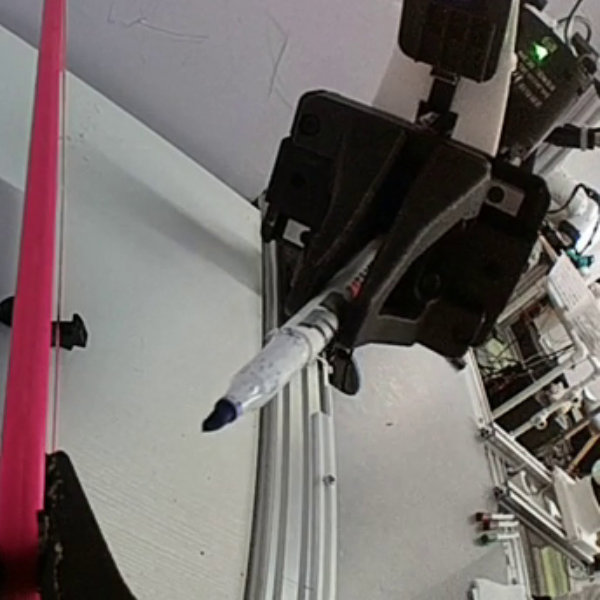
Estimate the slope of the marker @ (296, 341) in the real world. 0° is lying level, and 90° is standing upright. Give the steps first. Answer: Ends: upper (377, 243); lower (207, 434)
Axis, lower to upper (right, down, forward): [0.40, -0.42, 0.81]
Up: [0.70, -0.57, -0.43]
Result: 10°.
